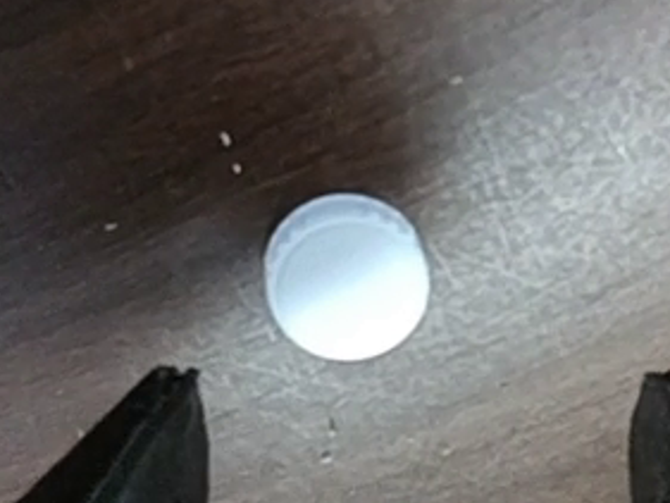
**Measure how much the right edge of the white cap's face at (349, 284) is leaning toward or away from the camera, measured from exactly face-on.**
7° away

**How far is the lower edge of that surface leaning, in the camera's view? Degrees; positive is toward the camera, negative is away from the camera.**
-23

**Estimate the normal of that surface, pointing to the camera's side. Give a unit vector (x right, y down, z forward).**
(0.09, 0.35, -0.93)

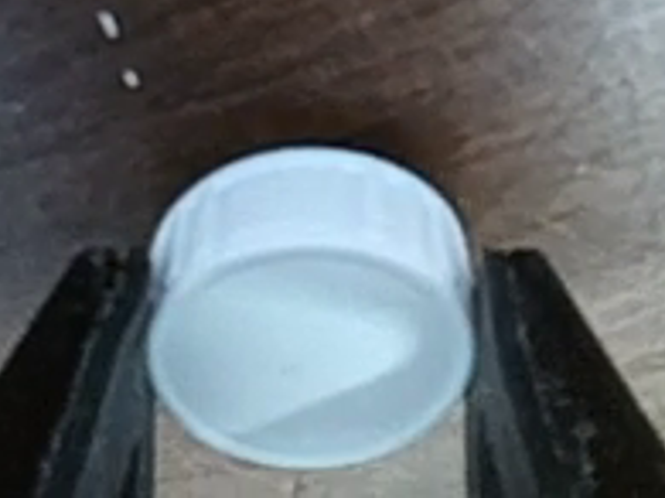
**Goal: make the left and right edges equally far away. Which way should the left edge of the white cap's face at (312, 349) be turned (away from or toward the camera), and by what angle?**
0°

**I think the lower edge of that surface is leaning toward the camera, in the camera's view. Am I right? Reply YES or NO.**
NO

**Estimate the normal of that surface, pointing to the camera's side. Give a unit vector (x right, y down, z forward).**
(0.02, 0.44, -0.90)

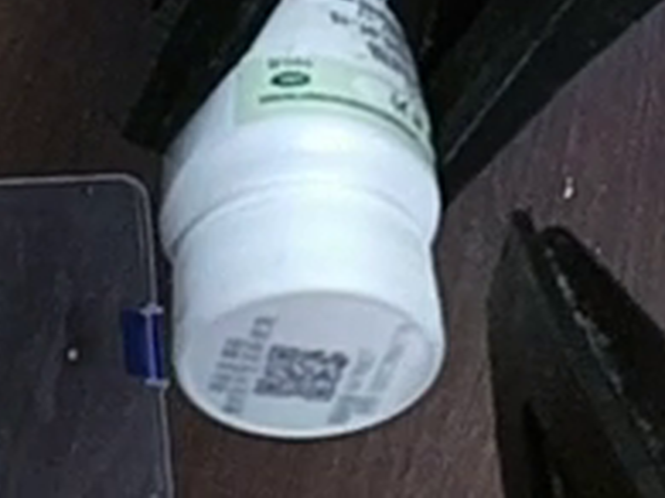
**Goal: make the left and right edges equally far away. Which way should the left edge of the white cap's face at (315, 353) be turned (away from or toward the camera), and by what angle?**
turn it 1° toward the camera

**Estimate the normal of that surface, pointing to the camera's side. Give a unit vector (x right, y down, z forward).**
(0.00, 0.72, -0.70)

